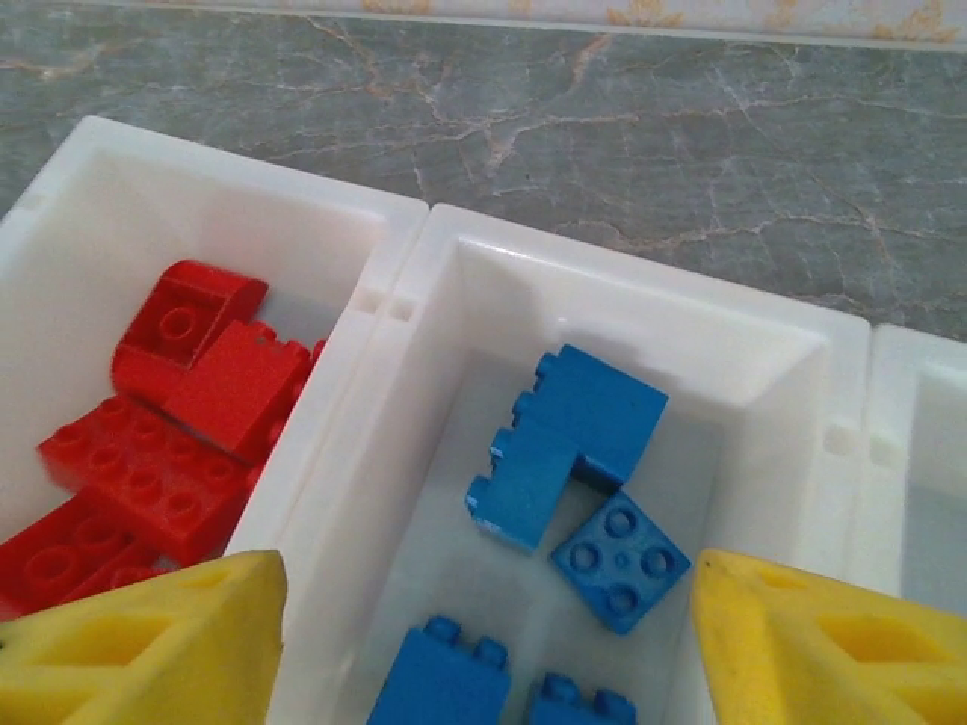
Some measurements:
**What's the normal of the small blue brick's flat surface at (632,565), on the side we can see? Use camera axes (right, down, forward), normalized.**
(-0.02, -0.40, -0.91)

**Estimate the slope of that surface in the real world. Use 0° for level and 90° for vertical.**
1 degree

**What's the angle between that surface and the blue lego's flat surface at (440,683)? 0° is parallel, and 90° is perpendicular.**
2 degrees

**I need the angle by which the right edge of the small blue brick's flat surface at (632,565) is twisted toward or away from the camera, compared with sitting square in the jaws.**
1 degree toward

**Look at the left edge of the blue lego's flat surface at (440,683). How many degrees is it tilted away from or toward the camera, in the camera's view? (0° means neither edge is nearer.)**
6 degrees away

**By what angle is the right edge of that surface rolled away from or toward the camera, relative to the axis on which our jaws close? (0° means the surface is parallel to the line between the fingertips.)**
2 degrees toward

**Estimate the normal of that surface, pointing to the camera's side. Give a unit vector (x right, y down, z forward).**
(-0.05, -0.38, -0.93)

